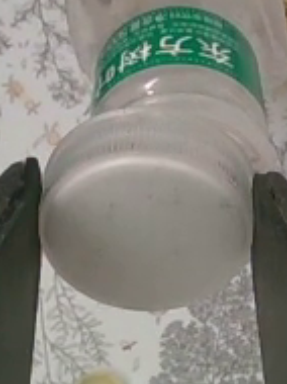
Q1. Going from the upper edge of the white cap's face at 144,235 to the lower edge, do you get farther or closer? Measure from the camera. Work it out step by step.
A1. Normal (right, down, forward): x=-0.06, y=0.58, z=-0.81
Result: farther

